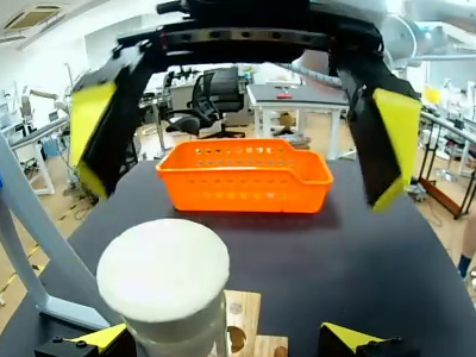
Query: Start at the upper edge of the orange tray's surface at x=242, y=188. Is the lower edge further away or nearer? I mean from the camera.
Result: Further away.
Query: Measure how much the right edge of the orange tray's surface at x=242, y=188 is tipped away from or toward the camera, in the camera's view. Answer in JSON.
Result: {"direction": "toward", "degrees": 6}
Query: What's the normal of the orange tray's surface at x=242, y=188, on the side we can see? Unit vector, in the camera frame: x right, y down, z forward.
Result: [-0.09, 0.59, -0.80]
